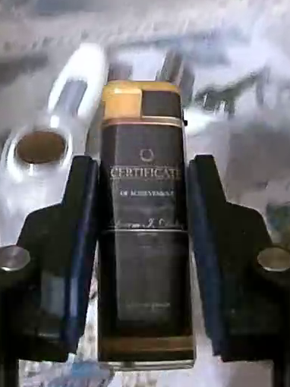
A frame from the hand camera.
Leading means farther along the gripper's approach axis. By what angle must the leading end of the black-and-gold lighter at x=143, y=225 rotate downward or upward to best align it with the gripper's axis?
turn it down by 39 degrees

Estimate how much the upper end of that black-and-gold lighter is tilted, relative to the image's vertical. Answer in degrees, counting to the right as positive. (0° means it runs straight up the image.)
-3

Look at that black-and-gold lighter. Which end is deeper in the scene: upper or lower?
upper

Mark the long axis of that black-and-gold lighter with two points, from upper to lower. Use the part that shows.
x=137, y=79 and x=151, y=369

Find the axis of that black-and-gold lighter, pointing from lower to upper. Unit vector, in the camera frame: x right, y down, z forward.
[-0.05, -0.95, 0.31]

